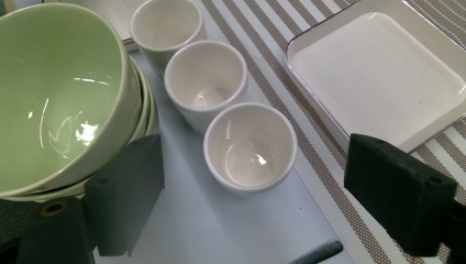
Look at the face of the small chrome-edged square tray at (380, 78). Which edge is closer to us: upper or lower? the lower edge
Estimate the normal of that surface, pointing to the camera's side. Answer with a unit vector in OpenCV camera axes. x=-0.07, y=-0.33, z=-0.94
